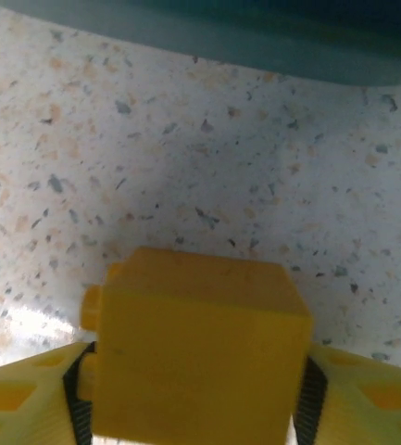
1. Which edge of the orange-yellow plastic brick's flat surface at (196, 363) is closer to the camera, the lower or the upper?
upper
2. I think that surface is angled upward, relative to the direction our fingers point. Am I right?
yes
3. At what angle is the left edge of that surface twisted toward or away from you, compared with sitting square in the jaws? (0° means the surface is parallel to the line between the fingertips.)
away by 3°
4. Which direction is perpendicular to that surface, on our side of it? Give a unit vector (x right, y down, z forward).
x=-0.03, y=0.12, z=-0.99
